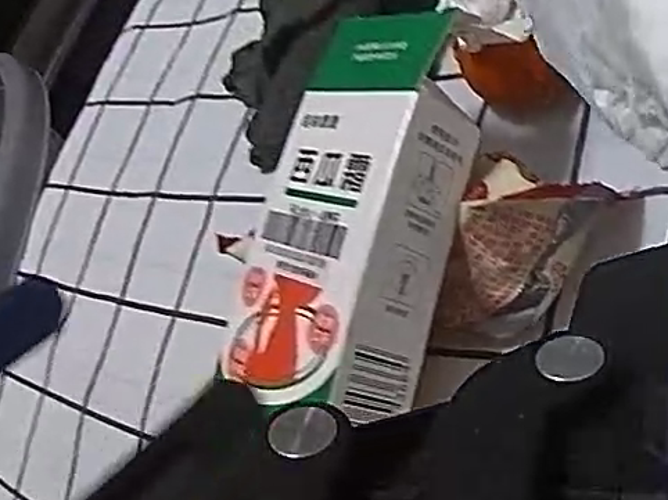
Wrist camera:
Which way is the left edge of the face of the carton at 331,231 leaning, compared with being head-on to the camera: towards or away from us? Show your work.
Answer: Normal (right, down, forward): (-0.76, -0.31, -0.57)
Result: Away.
